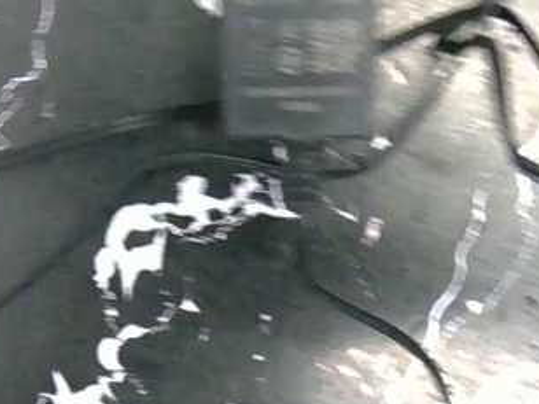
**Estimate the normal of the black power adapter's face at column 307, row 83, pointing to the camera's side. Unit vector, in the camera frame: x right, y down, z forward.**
x=-0.14, y=0.33, z=-0.93

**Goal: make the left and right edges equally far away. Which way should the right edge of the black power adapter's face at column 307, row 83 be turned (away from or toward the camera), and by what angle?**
Turn it 6 degrees away from the camera.

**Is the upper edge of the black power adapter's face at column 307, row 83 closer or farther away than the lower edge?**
Closer.

